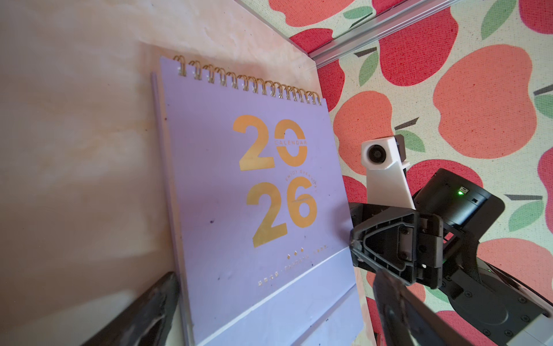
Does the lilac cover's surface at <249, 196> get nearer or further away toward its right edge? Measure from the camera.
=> Further away.
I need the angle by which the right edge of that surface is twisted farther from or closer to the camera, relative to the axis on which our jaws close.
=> Farther by 40 degrees.
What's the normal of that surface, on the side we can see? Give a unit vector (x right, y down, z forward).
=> x=0.66, y=-0.19, z=-0.73
